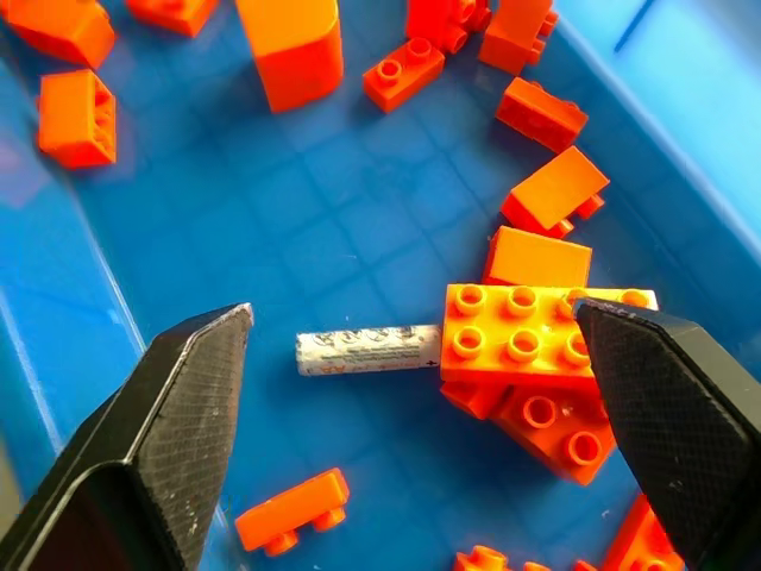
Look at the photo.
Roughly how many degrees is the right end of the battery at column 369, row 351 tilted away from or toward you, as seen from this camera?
2° toward
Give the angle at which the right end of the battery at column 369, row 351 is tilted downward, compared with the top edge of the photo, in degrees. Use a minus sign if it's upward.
-5
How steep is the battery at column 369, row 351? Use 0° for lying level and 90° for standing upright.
0°
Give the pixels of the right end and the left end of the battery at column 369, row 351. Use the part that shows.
column 442, row 344 and column 296, row 357
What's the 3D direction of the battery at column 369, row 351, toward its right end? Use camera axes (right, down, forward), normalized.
(1.00, -0.09, 0.00)
